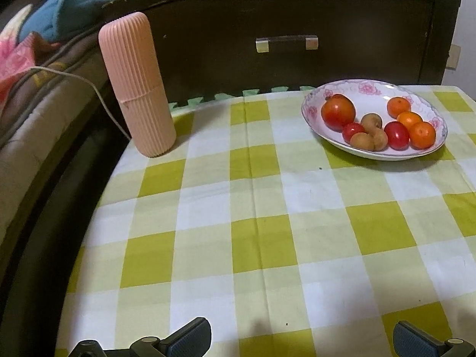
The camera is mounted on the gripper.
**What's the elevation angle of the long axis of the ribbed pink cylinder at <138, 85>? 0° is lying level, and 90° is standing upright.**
89°.

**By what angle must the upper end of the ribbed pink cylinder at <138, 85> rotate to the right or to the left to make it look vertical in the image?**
Turn it right by 16°.

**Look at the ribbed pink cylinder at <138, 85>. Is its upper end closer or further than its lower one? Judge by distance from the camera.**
Closer.

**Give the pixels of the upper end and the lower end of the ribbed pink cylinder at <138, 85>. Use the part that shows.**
<120, 17> and <161, 154>

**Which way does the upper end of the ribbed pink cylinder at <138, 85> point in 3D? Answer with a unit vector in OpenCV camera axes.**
x=-0.14, y=-0.73, z=-0.67

